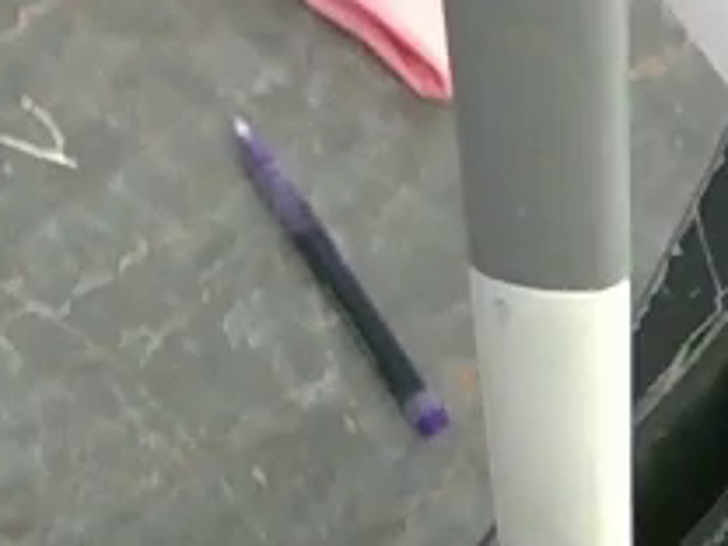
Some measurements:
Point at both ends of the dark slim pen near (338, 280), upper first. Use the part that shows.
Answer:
(231, 122) and (440, 431)
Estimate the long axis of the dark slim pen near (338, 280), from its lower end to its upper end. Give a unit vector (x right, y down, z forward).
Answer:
[-0.51, -0.77, 0.38]
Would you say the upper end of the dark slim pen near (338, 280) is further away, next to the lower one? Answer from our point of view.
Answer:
yep
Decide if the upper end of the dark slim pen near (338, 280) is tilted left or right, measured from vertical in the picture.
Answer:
left
